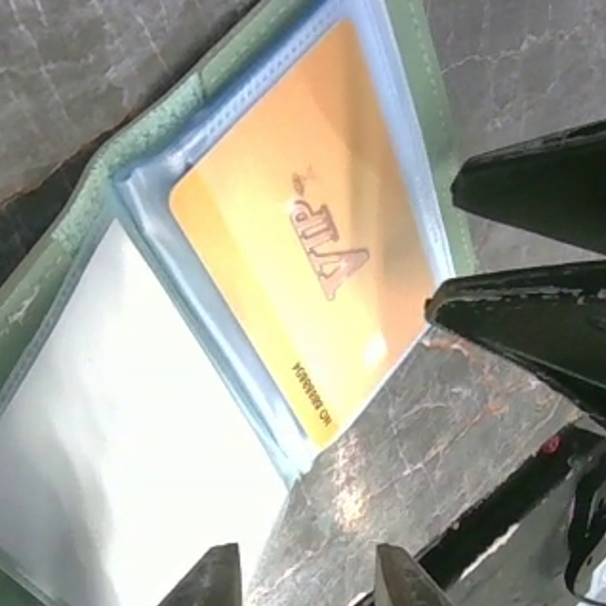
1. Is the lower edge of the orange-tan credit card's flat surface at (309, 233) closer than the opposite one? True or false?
false
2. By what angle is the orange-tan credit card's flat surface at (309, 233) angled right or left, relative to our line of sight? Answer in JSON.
{"direction": "right", "degrees": 47}
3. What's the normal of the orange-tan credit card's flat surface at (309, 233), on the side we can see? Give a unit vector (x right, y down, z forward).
[0.71, 0.27, -0.65]
